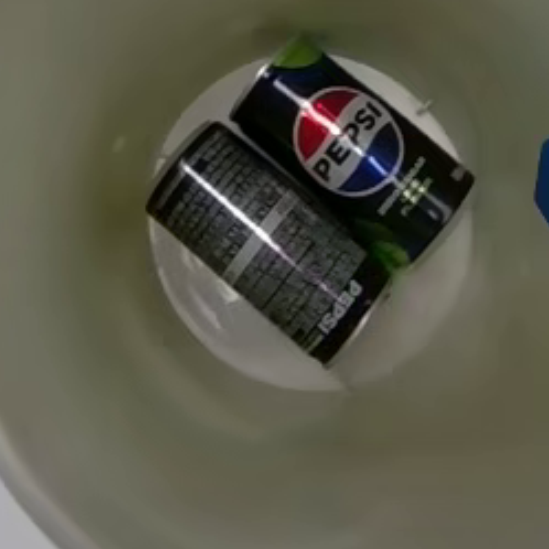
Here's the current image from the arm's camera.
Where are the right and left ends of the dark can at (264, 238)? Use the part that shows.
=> (359, 327) and (174, 155)
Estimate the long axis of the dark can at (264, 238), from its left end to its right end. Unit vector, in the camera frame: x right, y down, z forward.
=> [0.75, 0.66, 0.01]
